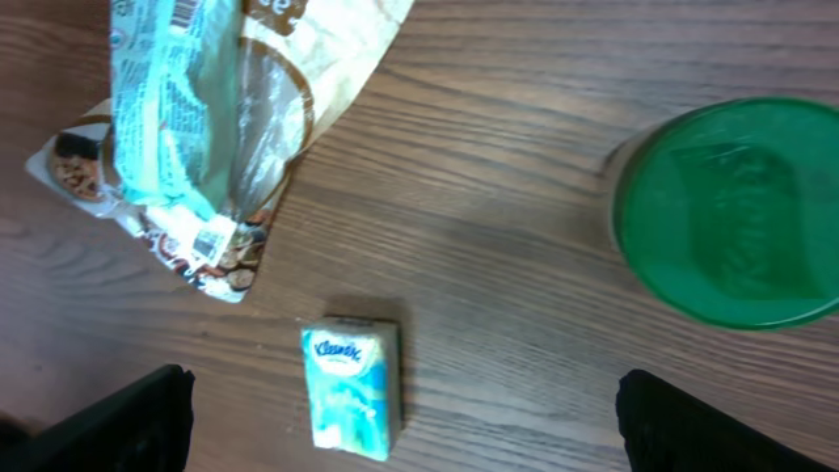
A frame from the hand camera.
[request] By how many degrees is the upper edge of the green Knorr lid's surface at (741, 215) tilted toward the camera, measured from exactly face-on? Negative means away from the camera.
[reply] 8
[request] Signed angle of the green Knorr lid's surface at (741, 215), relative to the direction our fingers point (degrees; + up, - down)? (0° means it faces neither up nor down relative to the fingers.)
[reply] 14
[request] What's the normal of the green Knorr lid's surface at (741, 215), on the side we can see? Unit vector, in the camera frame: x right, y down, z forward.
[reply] [-0.32, 0.17, -0.93]
